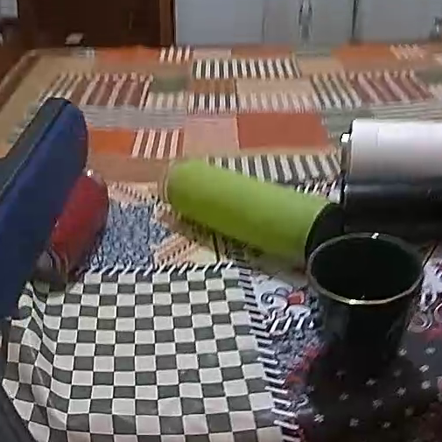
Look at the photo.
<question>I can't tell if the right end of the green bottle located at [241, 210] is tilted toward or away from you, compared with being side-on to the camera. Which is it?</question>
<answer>toward</answer>
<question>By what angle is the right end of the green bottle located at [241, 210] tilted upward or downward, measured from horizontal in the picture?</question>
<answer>down by 22°</answer>
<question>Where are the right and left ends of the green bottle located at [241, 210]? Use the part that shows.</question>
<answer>[318, 240] and [166, 177]</answer>
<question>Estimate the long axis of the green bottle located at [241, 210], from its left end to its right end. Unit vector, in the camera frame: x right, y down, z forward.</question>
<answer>[0.75, 0.34, -0.57]</answer>
